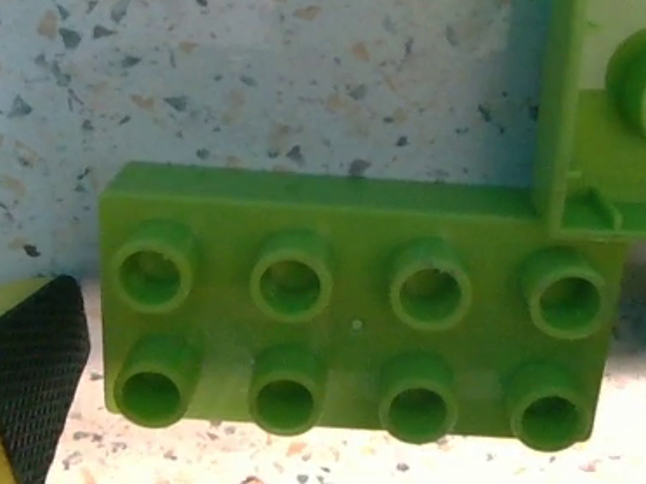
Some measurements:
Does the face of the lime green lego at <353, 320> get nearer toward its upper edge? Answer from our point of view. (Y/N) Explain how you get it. Normal (right, down, forward): (-0.06, 0.43, -0.90)
Result: Y
